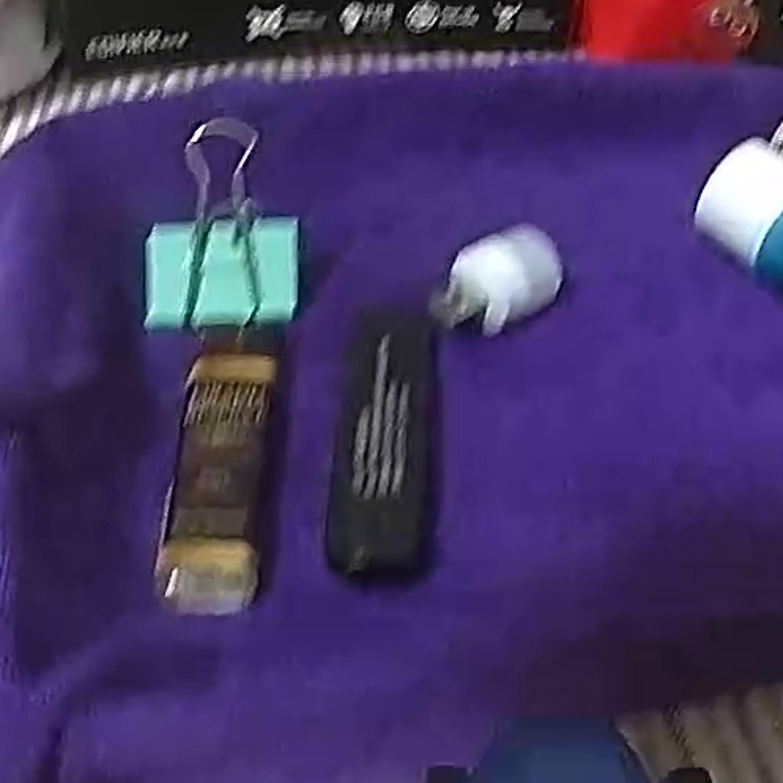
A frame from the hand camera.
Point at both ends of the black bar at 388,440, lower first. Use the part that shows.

377,584 and 402,297

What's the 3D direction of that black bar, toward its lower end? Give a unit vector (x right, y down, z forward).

[-0.07, 0.73, -0.68]

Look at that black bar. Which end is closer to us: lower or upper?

The lower end.

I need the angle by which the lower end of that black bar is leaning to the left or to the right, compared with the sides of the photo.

To the left by 5°.

